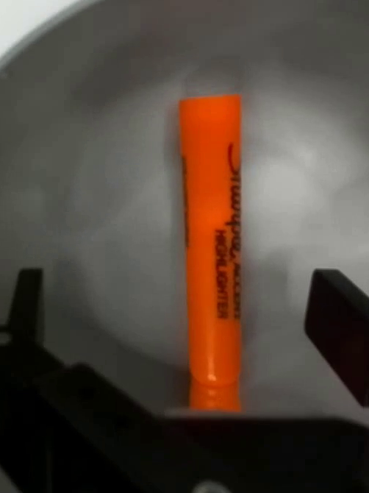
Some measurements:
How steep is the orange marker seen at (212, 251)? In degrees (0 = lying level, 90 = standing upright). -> 3°
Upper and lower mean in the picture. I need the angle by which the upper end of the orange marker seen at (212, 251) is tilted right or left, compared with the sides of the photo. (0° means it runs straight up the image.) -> 1° left
